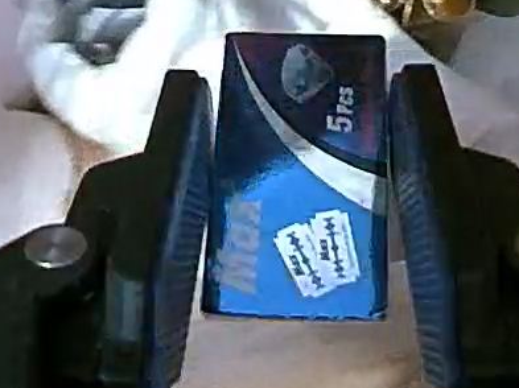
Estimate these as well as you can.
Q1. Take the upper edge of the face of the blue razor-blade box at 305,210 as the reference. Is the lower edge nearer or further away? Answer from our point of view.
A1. nearer

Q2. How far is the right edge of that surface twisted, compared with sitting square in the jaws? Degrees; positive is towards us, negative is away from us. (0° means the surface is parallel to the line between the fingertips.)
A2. 1

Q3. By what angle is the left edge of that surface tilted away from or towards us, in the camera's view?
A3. 0 degrees

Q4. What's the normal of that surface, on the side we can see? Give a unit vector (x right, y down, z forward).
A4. x=-0.05, y=-0.20, z=-0.98

